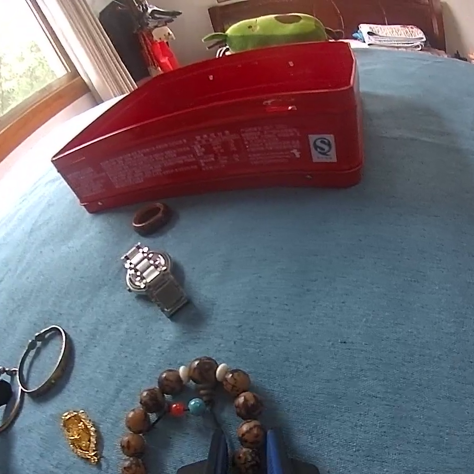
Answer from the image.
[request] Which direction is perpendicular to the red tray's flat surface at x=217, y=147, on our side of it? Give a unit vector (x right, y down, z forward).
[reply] x=-0.27, y=0.67, z=-0.69
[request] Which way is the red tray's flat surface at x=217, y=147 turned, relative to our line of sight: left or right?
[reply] Left
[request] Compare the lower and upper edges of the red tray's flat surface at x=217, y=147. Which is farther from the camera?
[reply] Lower
